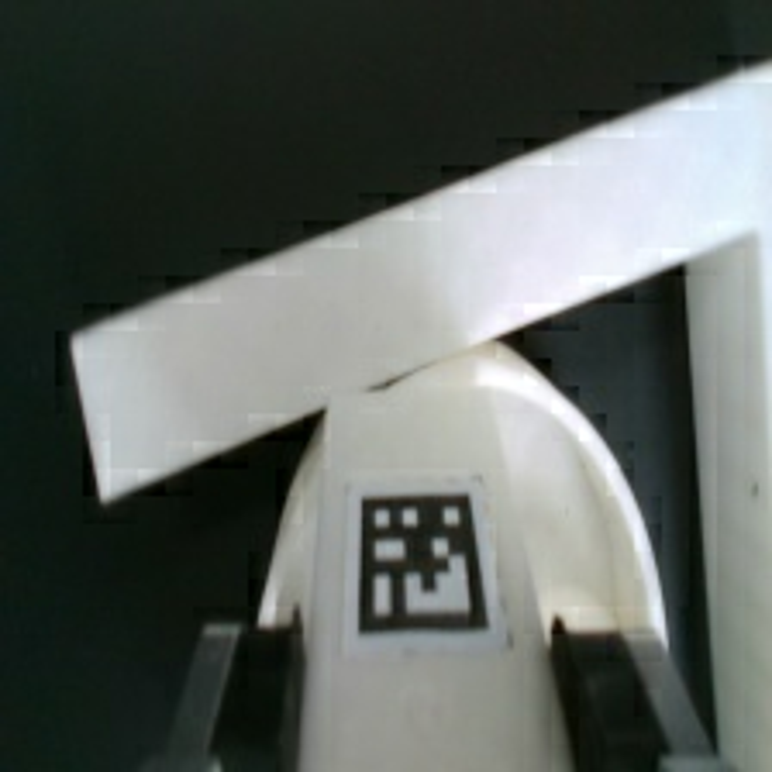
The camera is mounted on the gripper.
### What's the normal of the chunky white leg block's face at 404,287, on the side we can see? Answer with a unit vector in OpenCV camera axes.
[0.09, 0.19, -0.98]

